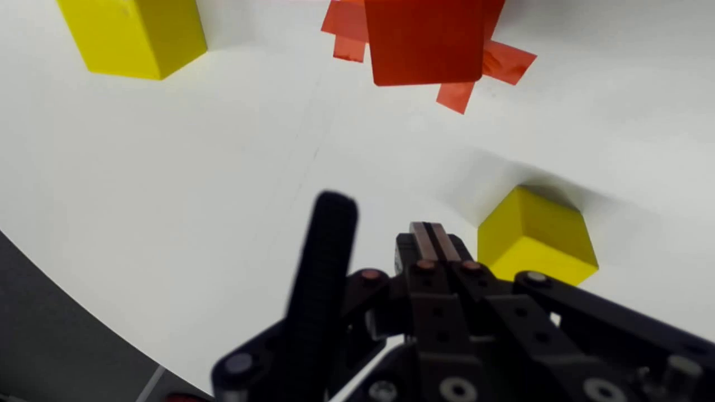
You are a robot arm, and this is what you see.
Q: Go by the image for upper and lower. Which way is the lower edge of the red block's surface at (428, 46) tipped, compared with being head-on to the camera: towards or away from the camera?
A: away
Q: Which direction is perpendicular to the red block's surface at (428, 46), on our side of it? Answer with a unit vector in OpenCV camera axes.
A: x=-0.23, y=0.64, z=-0.73
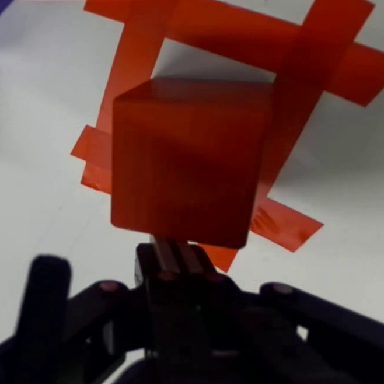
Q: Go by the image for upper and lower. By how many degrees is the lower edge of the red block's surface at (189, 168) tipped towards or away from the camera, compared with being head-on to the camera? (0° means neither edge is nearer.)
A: 17 degrees away
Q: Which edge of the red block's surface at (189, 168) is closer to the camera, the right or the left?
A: right
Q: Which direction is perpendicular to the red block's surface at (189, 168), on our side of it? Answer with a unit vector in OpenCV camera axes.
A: x=-0.16, y=0.34, z=-0.93
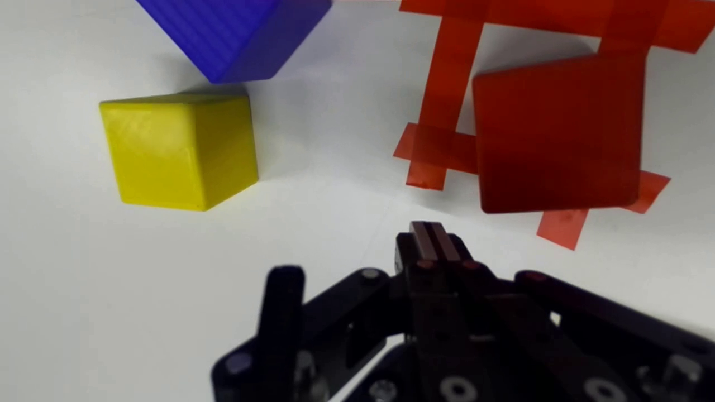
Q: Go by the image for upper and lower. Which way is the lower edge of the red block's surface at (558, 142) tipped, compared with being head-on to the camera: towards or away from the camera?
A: away
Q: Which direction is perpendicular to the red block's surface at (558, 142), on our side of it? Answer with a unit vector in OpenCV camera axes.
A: x=-0.25, y=0.35, z=-0.90
